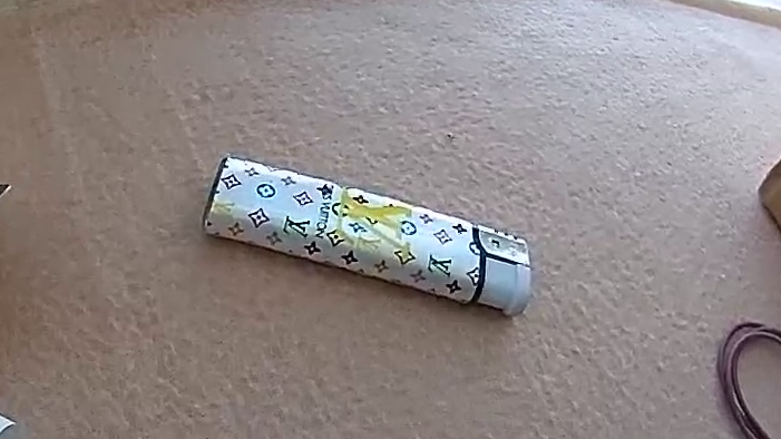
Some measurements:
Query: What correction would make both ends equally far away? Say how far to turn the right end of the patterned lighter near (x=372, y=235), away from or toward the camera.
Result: turn it toward the camera by 7°
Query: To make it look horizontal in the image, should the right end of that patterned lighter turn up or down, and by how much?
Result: turn it up by 17°
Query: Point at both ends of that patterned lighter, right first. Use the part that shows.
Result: (x=532, y=286) and (x=210, y=190)
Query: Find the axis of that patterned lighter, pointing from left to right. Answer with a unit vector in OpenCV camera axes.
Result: [0.95, 0.28, 0.14]
